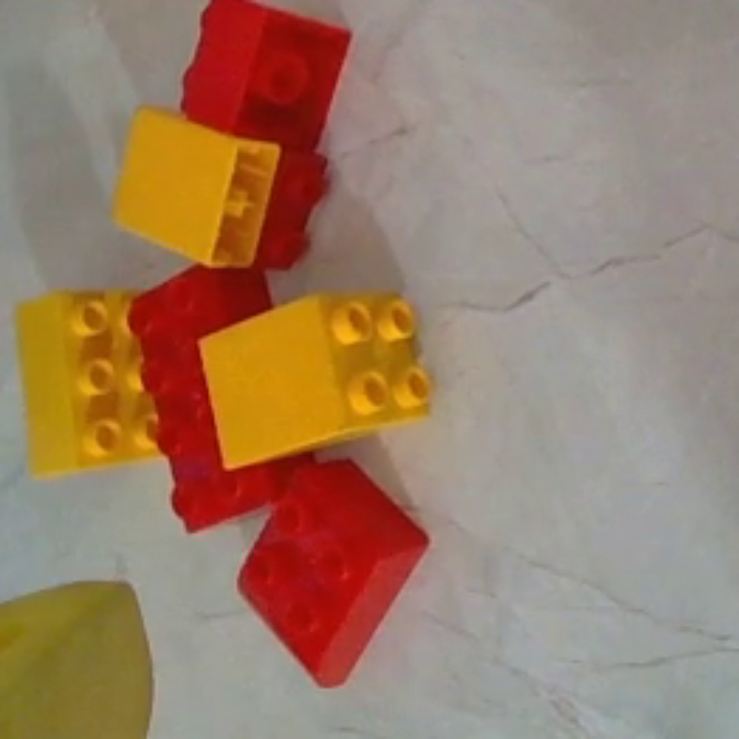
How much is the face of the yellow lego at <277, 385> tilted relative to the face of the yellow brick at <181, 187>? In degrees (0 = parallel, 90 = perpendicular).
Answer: 1 degree
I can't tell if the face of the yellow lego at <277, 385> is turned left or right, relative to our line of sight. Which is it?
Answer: Left
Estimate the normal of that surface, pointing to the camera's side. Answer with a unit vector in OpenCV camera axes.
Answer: x=-0.61, y=0.06, z=-0.79
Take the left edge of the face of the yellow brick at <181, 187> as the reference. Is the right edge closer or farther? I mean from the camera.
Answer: Closer
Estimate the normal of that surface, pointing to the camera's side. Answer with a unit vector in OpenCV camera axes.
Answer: x=-0.61, y=0.06, z=-0.79
